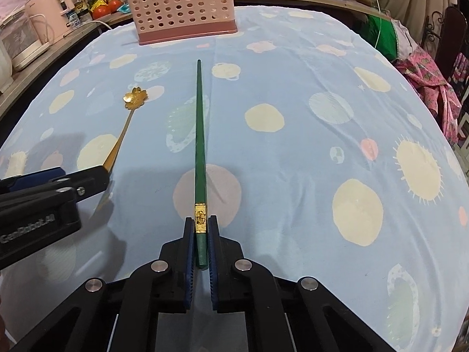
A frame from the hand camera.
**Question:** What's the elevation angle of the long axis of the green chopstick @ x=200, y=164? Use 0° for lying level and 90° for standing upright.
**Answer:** 2 degrees

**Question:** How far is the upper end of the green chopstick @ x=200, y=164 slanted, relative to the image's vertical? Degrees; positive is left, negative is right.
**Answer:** 1

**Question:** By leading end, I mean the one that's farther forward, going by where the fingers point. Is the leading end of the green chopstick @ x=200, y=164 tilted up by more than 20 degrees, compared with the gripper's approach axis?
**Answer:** Yes

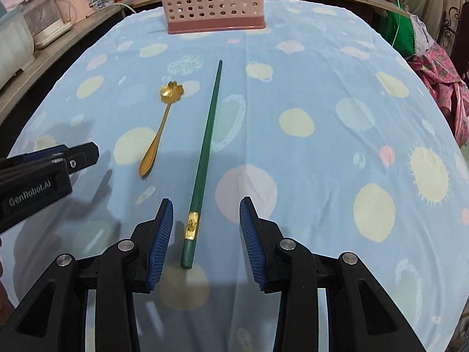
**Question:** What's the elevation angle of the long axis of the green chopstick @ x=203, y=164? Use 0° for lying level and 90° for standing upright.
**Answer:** 1 degree

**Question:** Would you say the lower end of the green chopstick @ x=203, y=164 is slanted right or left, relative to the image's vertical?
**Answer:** Left

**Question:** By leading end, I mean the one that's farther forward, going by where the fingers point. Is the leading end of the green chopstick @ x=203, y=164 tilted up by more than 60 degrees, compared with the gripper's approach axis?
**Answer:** No

